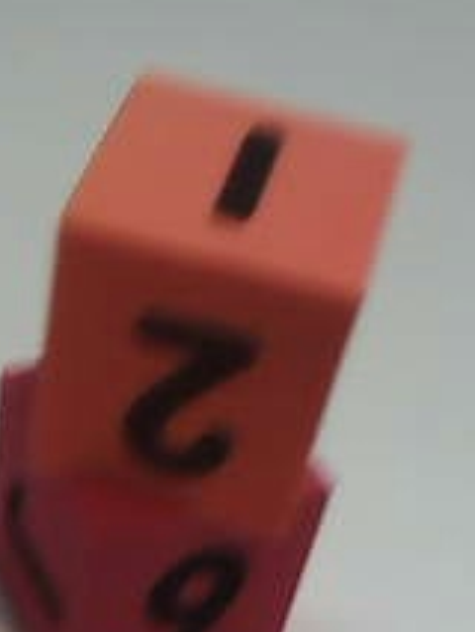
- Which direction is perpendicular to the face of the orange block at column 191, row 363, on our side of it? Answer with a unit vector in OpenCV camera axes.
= (-0.17, 0.54, -0.83)
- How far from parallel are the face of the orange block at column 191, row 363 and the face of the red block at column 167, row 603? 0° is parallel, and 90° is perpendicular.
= 32°
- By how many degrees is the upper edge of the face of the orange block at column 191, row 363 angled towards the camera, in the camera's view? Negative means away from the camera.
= 35
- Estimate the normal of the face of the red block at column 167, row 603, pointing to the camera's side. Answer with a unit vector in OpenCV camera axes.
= (0.38, 0.56, -0.73)
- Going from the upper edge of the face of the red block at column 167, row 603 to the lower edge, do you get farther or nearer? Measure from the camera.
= Farther
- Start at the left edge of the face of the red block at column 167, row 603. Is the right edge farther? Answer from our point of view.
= Yes
